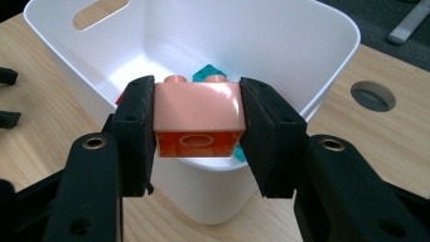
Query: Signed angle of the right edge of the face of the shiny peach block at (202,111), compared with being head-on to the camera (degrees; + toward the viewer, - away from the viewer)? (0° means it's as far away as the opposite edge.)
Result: -8
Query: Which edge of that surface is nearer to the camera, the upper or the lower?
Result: Lower.
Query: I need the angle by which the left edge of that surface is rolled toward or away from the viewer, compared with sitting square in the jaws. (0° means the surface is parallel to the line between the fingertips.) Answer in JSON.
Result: {"direction": "toward", "degrees": 2}
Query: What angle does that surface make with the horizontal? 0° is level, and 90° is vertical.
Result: 10°.
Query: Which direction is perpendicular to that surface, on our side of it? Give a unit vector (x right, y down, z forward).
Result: [0.16, -0.44, -0.88]
